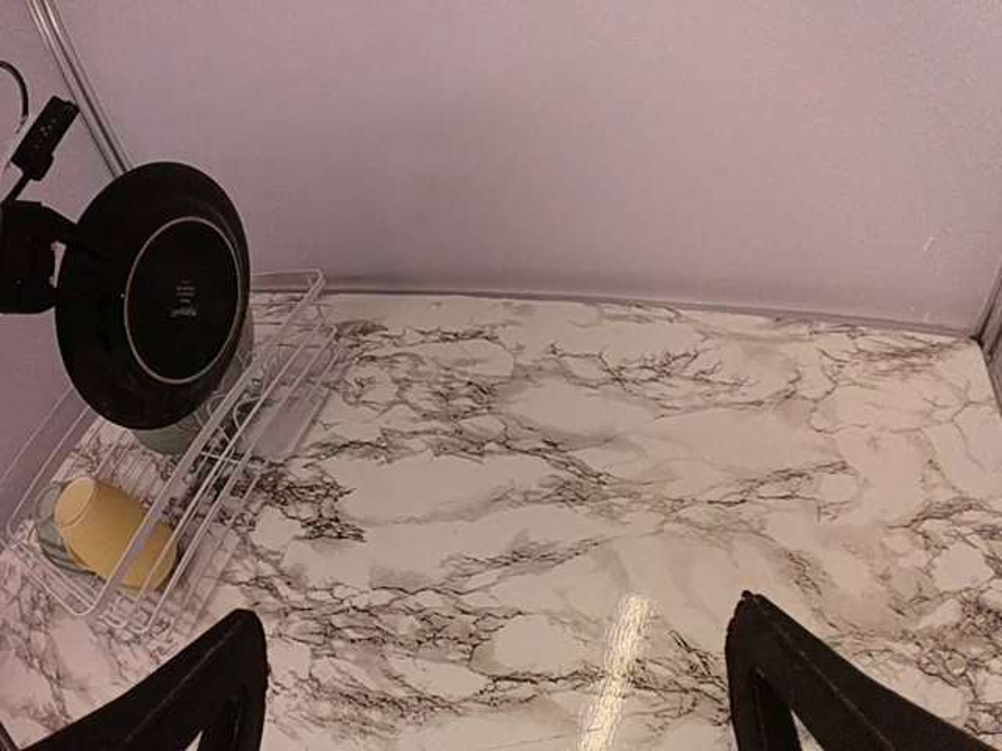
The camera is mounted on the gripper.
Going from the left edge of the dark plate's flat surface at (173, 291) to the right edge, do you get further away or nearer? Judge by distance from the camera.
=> further away
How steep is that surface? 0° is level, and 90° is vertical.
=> 88 deg
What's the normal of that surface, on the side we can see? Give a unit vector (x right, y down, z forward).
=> x=0.88, y=0.14, z=-0.45
